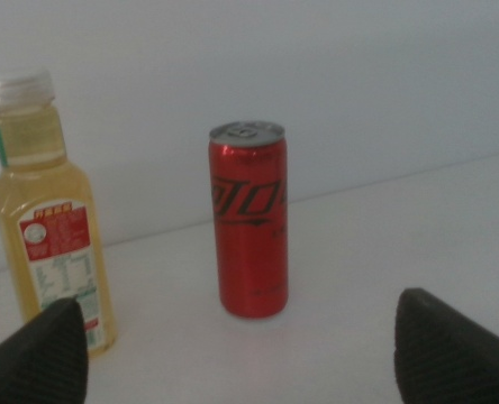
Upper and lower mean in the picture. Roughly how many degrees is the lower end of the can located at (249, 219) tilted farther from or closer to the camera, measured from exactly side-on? farther from the camera by 30°
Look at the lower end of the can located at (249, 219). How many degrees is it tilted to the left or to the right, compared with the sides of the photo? to the right by 1°
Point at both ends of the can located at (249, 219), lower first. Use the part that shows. (251, 318) and (247, 122)
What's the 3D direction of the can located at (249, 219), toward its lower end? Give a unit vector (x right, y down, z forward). (0.02, 0.89, 0.45)
